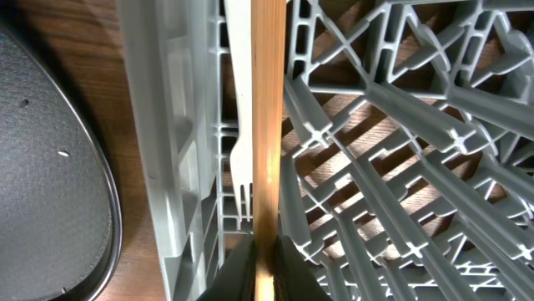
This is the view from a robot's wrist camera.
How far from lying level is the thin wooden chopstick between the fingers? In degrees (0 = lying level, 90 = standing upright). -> 4 deg
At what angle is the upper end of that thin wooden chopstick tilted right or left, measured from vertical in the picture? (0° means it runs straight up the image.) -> right by 1 deg
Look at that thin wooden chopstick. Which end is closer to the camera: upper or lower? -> the upper end
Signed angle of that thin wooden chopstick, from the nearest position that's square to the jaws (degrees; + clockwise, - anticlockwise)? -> 0
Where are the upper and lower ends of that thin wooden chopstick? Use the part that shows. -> (267, 0) and (264, 300)
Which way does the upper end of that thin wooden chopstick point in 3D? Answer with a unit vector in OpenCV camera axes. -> (0.01, -0.93, -0.36)
